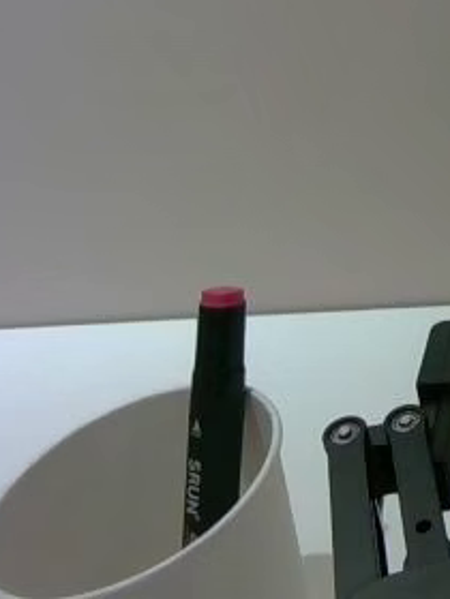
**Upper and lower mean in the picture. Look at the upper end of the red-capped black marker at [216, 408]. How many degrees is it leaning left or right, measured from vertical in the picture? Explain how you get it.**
Ends: upper [222, 288]; lower [210, 540]
Result: 3° right.

